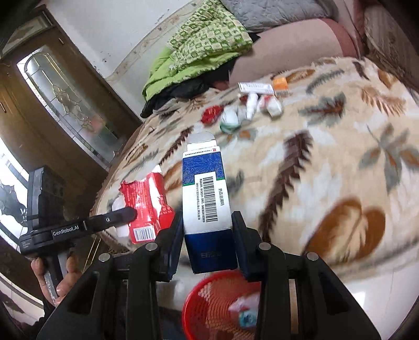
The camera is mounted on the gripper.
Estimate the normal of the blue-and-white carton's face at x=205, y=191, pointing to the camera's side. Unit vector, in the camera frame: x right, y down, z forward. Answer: [-0.16, -0.55, -0.82]
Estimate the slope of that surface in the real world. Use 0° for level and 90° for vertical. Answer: 23 degrees.
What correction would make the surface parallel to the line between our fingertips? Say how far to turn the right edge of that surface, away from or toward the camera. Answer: Turn it away from the camera by 10 degrees.
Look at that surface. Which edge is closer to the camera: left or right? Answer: Right.
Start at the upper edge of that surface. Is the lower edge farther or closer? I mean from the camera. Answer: Closer.
